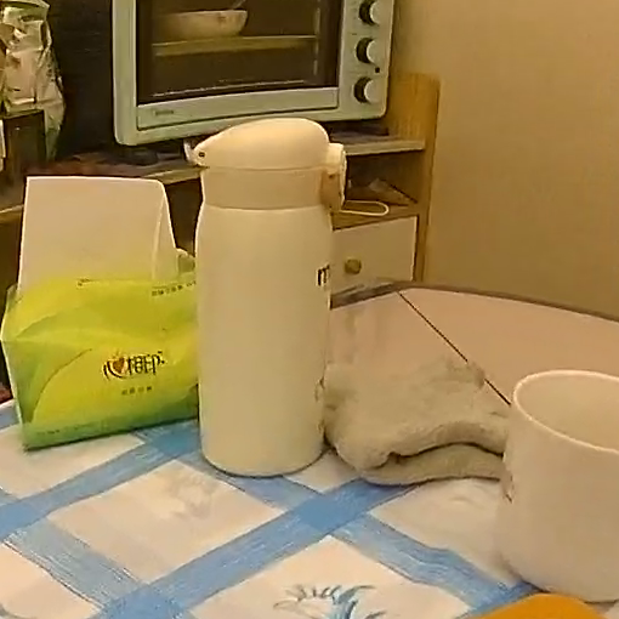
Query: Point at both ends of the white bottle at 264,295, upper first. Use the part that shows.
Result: 276,118 and 256,475
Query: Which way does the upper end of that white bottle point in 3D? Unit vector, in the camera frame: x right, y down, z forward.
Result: x=0.06, y=-0.95, z=-0.30
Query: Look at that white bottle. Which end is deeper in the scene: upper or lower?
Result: lower
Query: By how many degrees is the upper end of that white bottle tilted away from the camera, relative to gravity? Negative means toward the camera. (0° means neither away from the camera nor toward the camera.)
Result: 1
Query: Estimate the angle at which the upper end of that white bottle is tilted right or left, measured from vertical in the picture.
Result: 3° right
